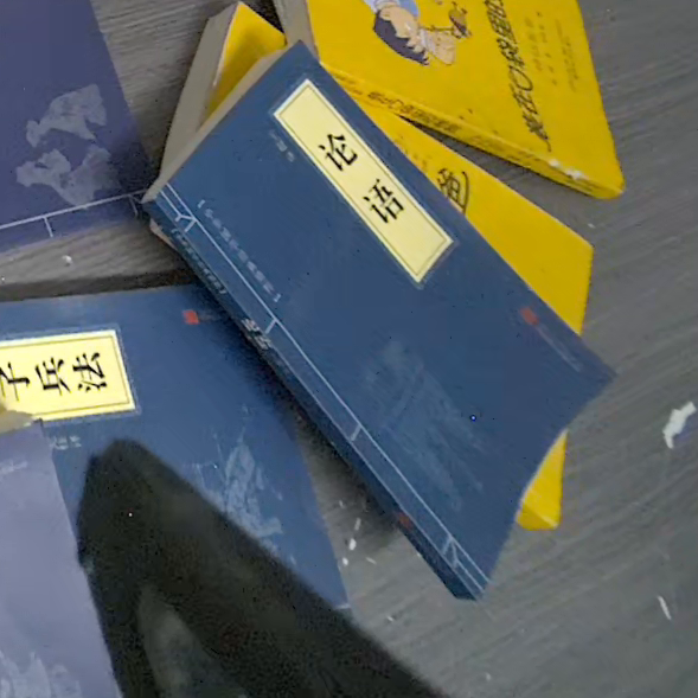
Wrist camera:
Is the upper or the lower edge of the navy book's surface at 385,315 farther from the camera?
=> Upper
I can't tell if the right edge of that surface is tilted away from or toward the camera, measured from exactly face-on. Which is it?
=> Away
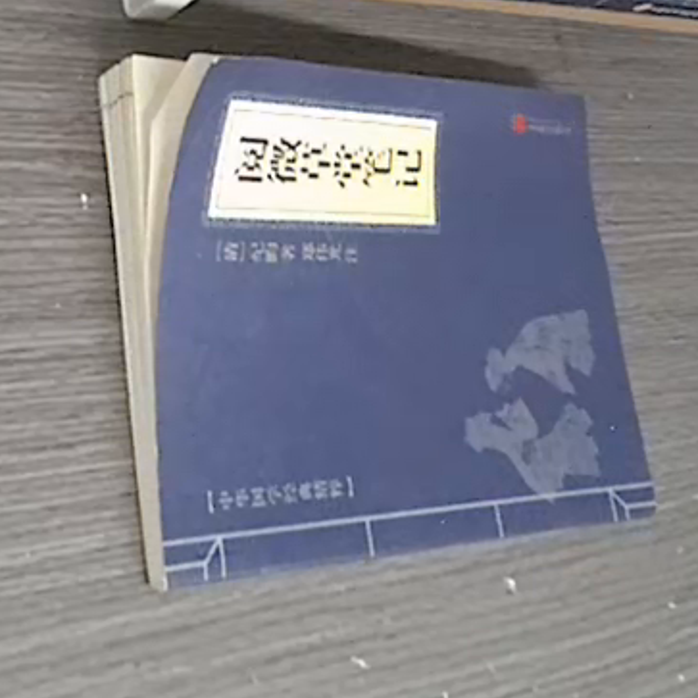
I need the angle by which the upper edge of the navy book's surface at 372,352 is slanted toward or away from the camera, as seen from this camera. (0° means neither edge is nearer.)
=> 5° away
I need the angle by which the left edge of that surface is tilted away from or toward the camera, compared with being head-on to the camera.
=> 42° toward
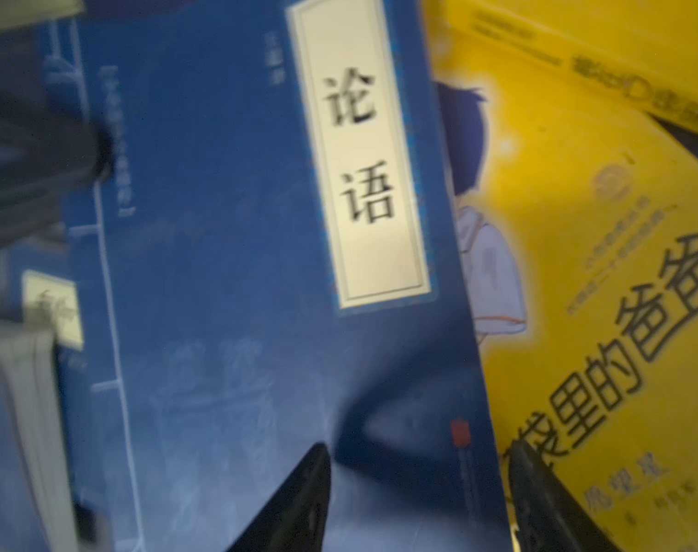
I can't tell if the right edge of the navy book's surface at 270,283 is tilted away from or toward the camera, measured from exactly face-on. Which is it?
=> Toward
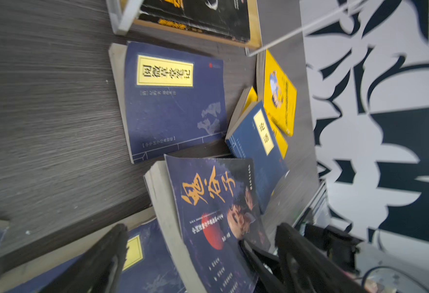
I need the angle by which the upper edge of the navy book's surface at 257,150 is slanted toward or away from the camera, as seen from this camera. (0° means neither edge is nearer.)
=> 2° toward
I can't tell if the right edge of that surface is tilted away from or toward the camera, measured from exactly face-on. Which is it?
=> Away
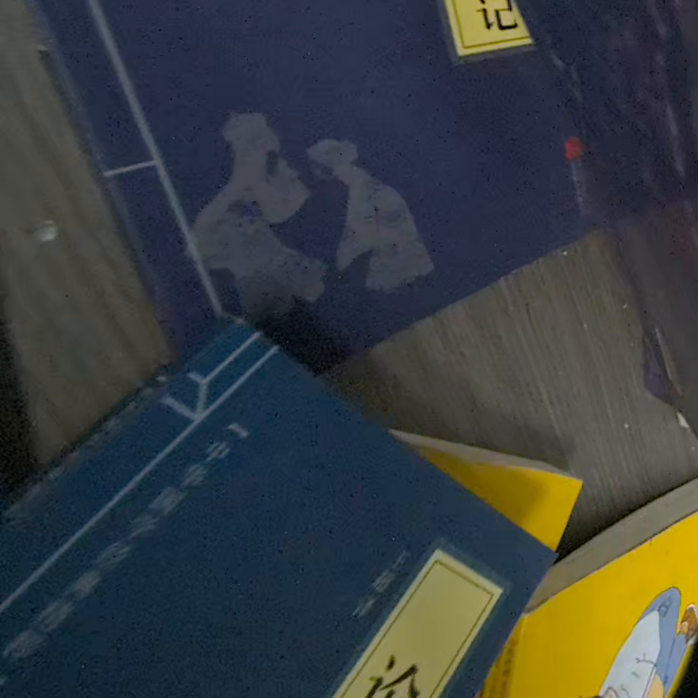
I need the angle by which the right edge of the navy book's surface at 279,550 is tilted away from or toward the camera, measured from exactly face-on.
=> 26° away
